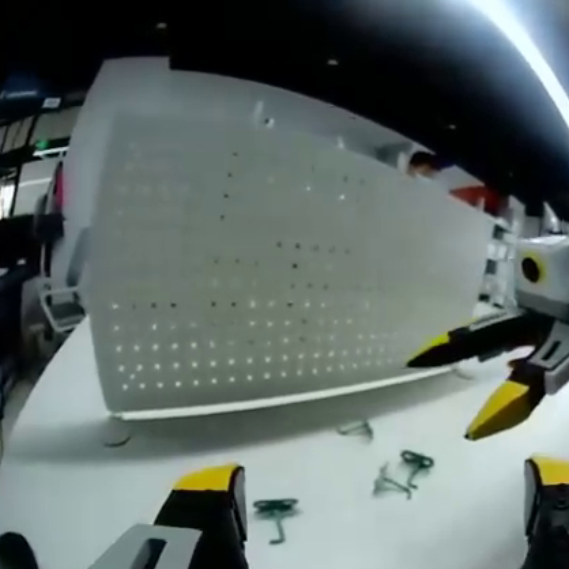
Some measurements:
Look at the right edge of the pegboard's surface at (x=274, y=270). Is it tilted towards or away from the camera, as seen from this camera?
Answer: away
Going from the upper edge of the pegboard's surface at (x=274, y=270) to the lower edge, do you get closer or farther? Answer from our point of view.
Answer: farther
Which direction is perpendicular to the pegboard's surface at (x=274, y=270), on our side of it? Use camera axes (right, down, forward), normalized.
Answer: (0.34, 0.20, -0.92)
